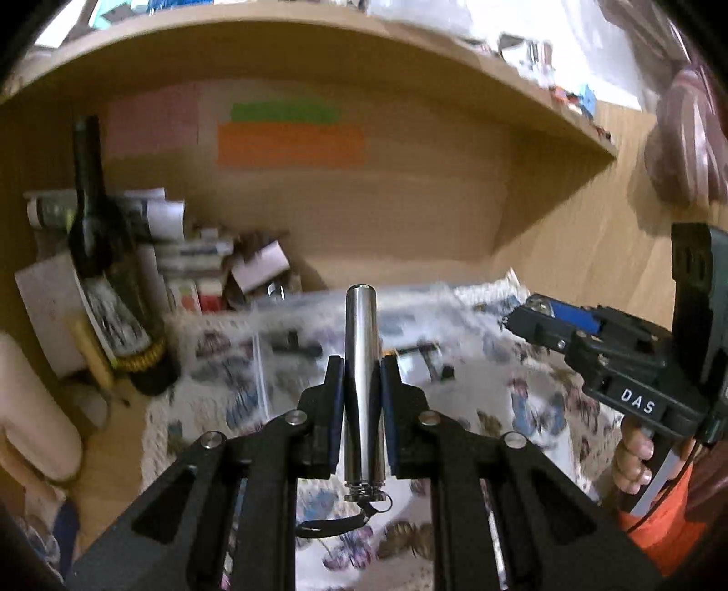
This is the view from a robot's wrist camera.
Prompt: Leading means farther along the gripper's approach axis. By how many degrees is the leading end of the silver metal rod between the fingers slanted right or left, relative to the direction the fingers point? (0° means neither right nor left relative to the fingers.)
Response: 1° left.

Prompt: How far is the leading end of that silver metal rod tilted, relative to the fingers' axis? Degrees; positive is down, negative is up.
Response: -33

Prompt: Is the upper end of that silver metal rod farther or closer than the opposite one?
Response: Farther.

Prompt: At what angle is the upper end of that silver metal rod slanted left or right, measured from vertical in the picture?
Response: 1° left.

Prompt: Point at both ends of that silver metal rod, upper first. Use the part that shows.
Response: (360, 284) and (365, 501)

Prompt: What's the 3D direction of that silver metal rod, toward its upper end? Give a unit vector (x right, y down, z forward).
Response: [-0.02, -0.75, 0.66]

